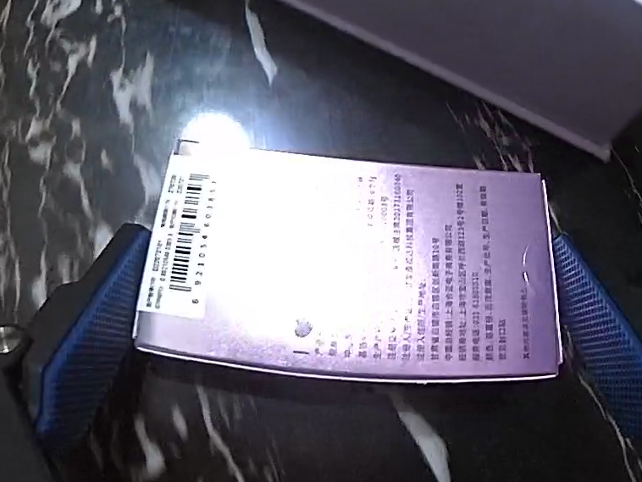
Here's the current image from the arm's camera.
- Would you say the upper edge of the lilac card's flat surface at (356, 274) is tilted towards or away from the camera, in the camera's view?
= away from the camera
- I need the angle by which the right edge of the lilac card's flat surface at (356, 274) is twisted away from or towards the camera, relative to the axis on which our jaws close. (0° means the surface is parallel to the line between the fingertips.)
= away from the camera by 1°
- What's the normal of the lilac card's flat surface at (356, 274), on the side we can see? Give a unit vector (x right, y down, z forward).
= (-0.02, -0.30, -0.95)
